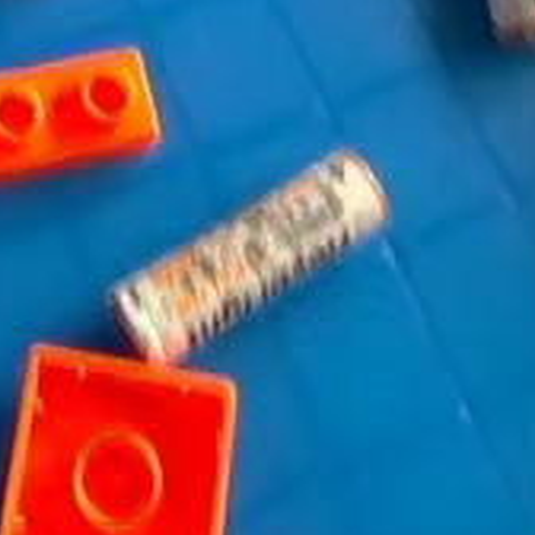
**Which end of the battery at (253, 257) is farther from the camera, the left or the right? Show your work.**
Ends: right (377, 178); left (128, 338)
Axis, left to right (right, down, forward): x=0.79, y=-0.50, z=0.36
Result: Right

